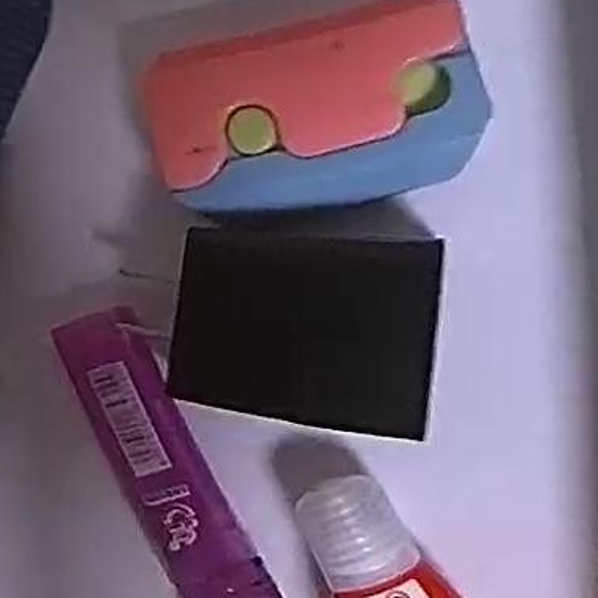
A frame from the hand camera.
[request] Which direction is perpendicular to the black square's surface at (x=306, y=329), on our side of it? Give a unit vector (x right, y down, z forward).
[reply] (-0.20, 0.02, -0.98)
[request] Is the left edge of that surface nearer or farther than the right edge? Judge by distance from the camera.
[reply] farther
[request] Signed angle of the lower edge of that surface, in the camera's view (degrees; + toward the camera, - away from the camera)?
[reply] -3
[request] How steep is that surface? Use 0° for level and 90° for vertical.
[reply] 6°
